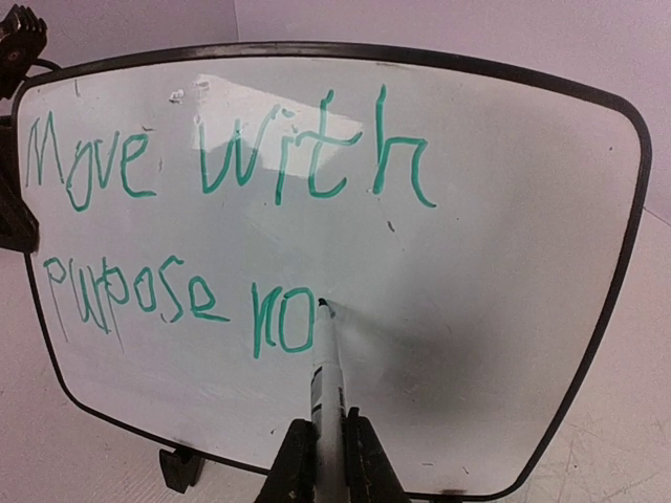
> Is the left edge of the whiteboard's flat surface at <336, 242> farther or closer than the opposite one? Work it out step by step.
Normal (right, down, forward): x=-0.14, y=0.31, z=-0.94
Result: Farther.
